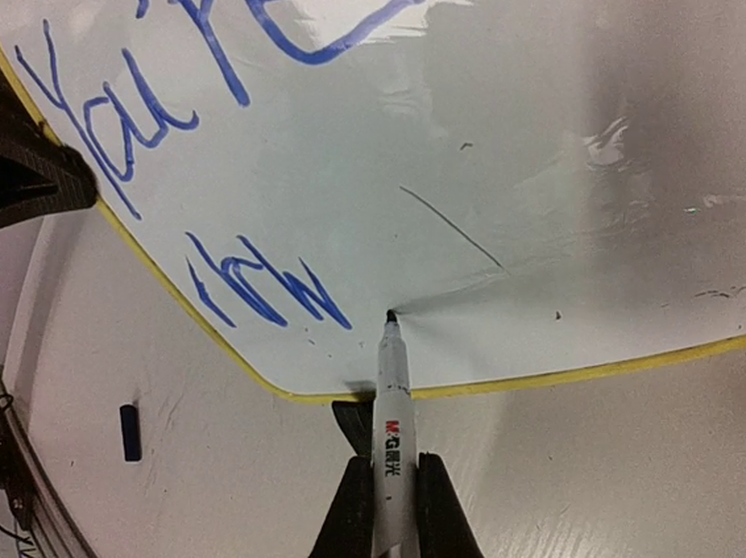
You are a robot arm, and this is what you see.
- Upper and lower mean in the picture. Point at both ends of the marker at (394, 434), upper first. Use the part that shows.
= (391, 311) and (397, 557)
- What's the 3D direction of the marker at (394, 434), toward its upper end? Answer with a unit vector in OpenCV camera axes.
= (0.02, -0.56, 0.83)
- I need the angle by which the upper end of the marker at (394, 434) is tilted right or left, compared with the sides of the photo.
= Left by 1 degree.
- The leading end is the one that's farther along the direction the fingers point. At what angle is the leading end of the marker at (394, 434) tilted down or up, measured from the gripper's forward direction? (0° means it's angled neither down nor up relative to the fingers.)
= Up by 3 degrees.
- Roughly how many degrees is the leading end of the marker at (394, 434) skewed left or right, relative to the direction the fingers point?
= Left by 1 degree.
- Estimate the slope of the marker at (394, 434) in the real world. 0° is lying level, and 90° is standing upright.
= 34 degrees.
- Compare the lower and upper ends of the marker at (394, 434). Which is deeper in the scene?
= Upper.
